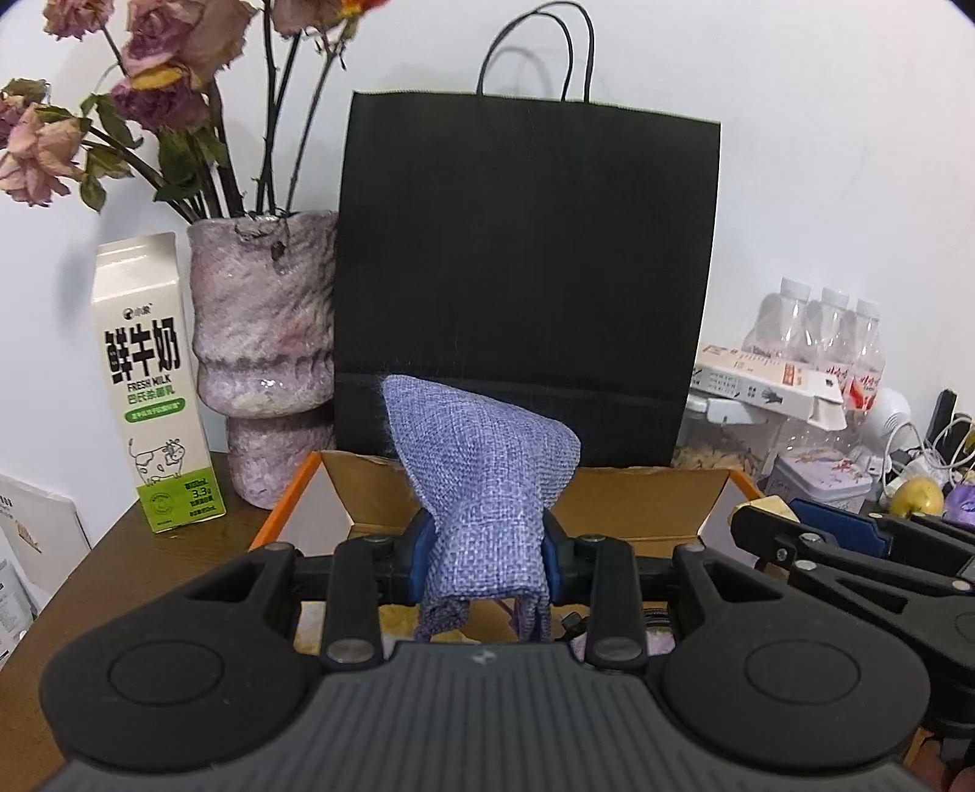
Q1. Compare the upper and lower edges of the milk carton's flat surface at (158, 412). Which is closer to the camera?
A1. the upper edge

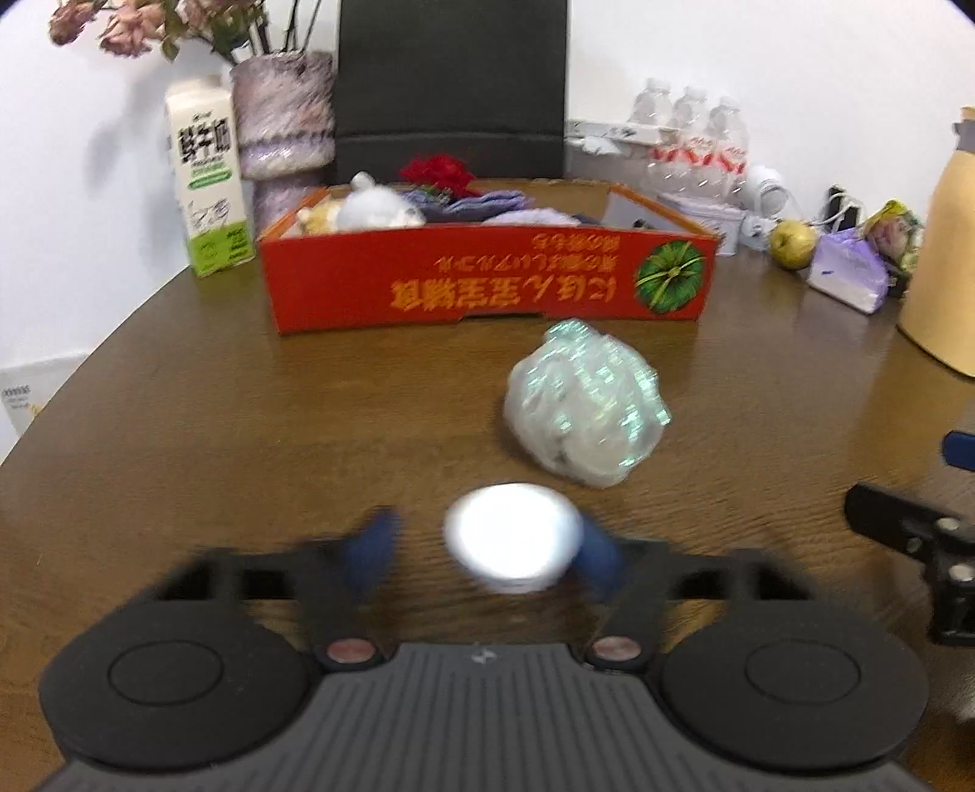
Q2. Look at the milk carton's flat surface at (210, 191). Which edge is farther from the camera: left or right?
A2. the right edge

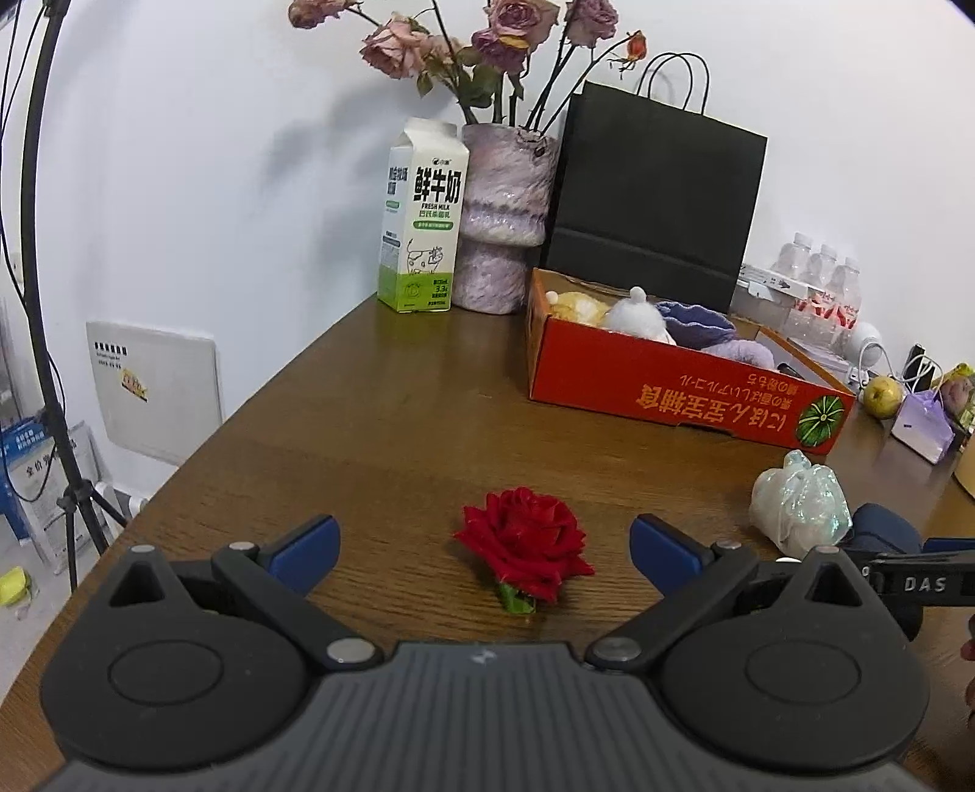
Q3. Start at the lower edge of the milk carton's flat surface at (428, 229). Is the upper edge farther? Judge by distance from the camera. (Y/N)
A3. N

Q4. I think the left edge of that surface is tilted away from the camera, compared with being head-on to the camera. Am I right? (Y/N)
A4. N

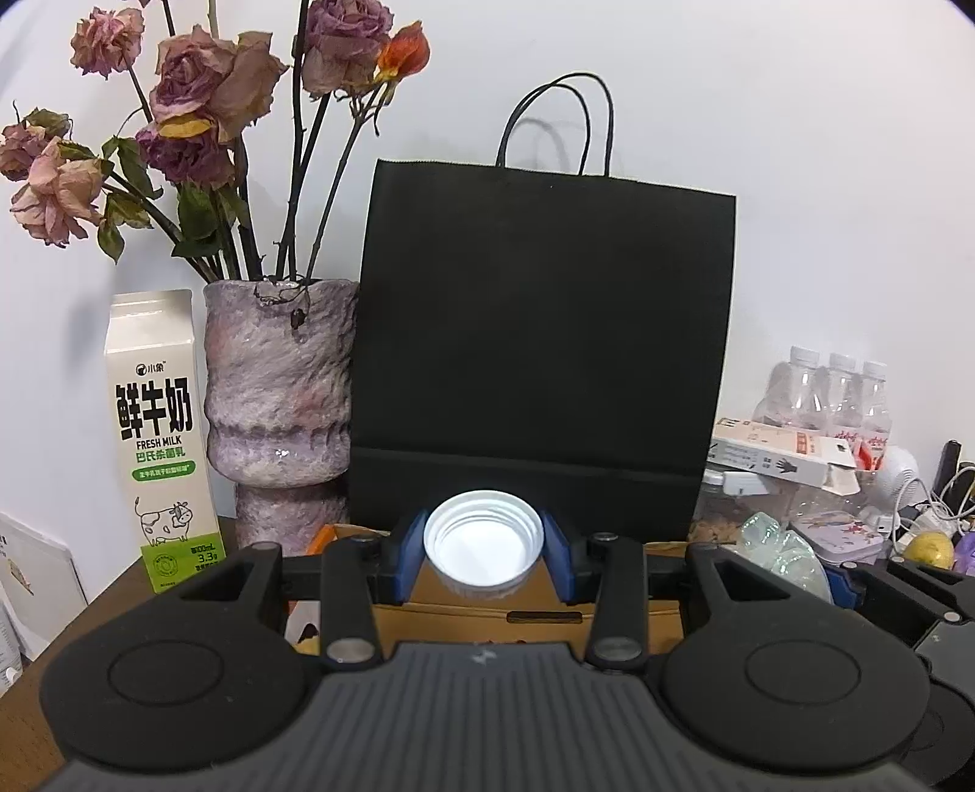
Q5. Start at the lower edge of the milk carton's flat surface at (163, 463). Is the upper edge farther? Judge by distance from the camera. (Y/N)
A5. N

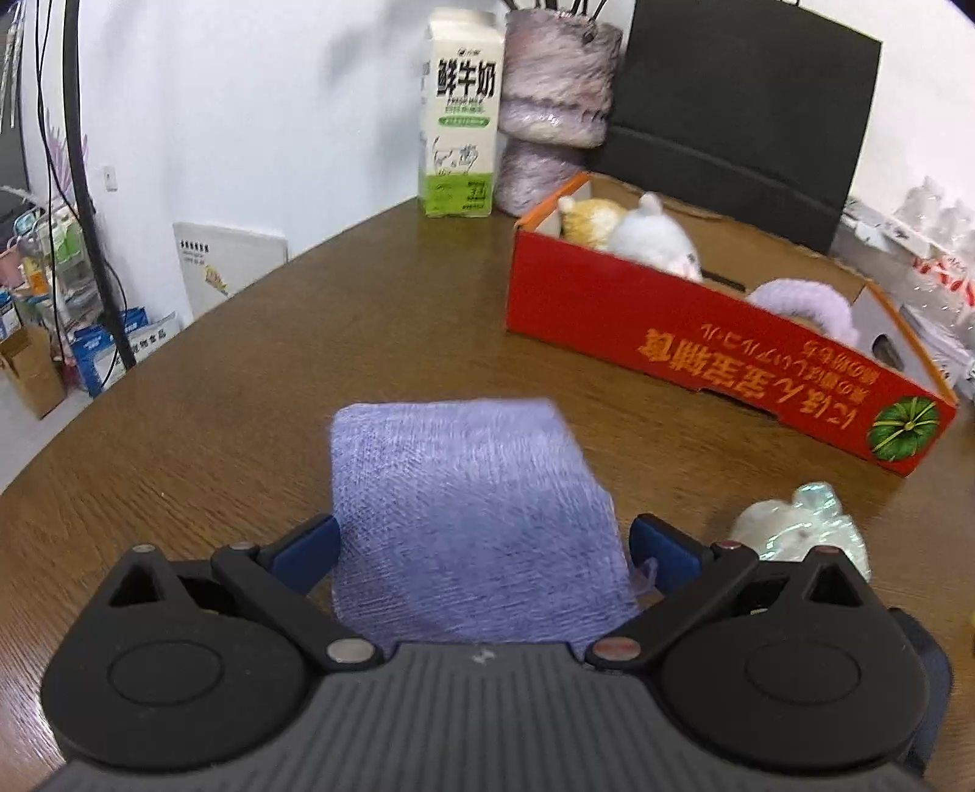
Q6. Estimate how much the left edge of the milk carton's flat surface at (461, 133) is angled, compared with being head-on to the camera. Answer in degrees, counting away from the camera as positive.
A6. -11

